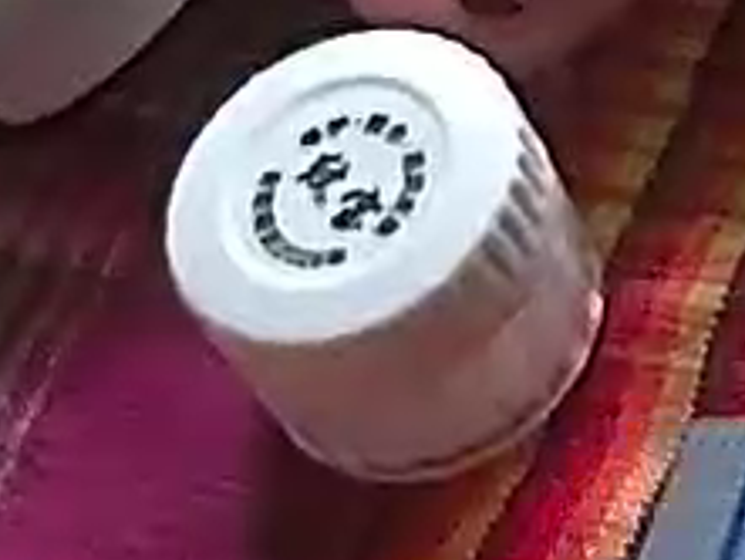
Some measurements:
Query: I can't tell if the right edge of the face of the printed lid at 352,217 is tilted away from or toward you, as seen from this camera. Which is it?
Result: toward me
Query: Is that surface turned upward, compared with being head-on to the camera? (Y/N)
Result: Y
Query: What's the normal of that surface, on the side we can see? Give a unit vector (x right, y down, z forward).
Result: (-0.39, -0.55, -0.74)
